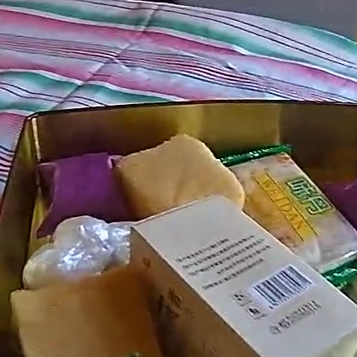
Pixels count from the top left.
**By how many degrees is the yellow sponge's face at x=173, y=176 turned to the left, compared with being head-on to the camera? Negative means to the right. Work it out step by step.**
Normal (right, down, forward): (0.06, -0.70, -0.71)
Result: -4

